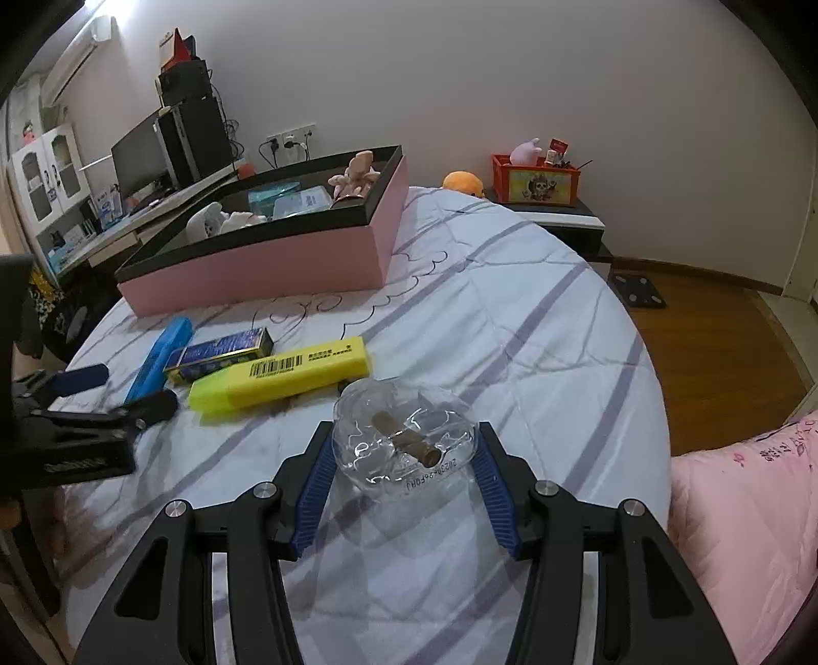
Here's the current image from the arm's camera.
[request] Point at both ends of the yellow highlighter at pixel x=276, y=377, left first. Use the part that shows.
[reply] x=187, y=400 and x=367, y=354
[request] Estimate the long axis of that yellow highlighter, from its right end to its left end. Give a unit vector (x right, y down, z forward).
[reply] x=-0.96, y=0.24, z=-0.13
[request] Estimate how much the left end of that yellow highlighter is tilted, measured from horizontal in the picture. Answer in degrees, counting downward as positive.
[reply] 14
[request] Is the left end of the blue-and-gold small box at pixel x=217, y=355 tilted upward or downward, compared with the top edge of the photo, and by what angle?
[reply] down by 17 deg
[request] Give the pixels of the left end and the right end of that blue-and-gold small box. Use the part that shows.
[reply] x=163, y=373 and x=271, y=339
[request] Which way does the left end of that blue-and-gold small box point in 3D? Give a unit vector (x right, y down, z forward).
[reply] x=-0.97, y=0.24, z=-0.05
